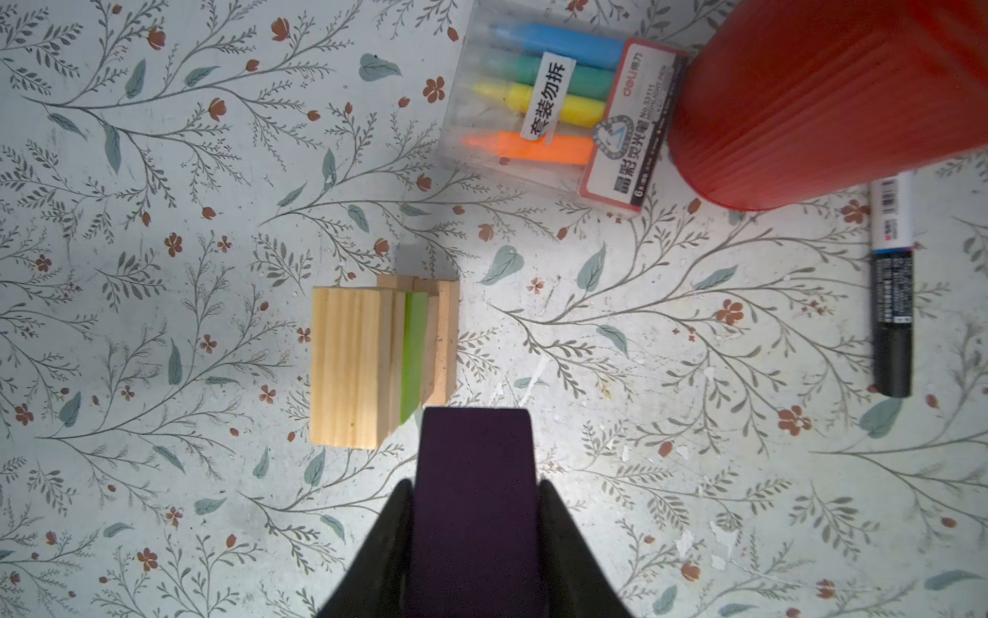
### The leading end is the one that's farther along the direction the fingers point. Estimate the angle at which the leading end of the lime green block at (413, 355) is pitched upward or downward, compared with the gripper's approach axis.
Upward by 66 degrees

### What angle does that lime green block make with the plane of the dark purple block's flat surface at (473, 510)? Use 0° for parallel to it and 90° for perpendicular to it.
39 degrees

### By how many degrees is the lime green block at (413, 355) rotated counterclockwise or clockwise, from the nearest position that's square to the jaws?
Clockwise by 5 degrees

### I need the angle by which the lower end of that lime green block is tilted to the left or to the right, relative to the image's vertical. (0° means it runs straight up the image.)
To the left by 4 degrees

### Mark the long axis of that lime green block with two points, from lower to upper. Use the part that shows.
(409, 423) and (417, 291)

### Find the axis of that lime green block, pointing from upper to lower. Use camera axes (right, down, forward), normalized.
x=-0.08, y=0.99, z=0.07

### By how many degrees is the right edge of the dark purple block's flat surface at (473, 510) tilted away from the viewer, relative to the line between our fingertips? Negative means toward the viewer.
1

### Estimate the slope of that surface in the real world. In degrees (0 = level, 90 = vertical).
39 degrees

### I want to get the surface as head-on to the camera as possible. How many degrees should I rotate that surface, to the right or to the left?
0 degrees

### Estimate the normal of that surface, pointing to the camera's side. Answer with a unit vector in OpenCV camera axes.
x=0.06, y=-0.57, z=-0.82

